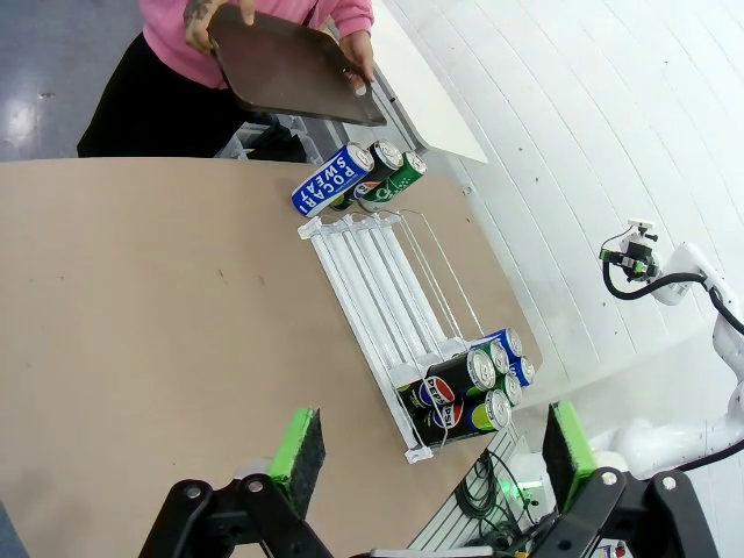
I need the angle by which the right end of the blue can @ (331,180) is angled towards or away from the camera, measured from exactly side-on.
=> towards the camera by 28°
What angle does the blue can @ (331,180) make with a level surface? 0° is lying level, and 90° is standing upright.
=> 86°
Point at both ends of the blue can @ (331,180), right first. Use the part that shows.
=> (366,151) and (297,210)
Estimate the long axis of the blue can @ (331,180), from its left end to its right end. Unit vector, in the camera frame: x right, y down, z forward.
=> x=0.72, y=-0.46, z=-0.52
